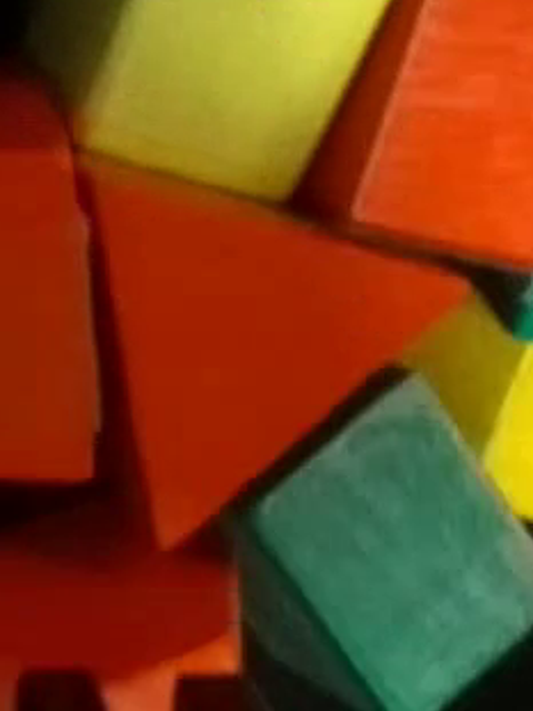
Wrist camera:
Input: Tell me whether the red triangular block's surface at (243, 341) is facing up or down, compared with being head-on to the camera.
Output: Down.
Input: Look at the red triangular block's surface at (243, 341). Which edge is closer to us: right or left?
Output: Left.
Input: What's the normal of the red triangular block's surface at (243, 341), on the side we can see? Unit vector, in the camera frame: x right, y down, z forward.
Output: (0.31, 0.17, -0.94)
